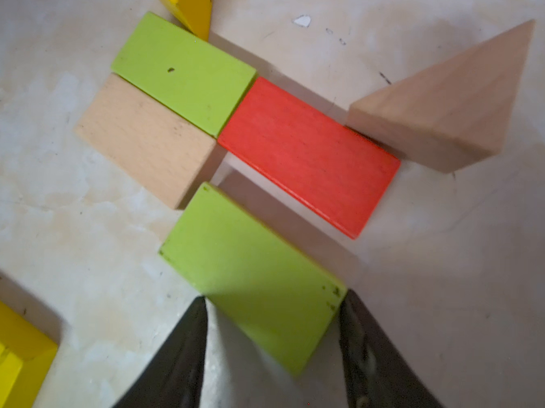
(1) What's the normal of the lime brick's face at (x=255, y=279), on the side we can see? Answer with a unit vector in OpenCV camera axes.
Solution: x=-0.15, y=-0.06, z=-0.99
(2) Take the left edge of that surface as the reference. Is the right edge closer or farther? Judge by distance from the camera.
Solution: Closer.
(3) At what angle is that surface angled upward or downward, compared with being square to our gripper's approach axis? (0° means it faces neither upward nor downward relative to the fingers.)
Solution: Upward by 38°.
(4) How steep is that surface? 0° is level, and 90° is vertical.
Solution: 1°.
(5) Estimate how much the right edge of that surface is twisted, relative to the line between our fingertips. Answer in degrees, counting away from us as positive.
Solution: -10
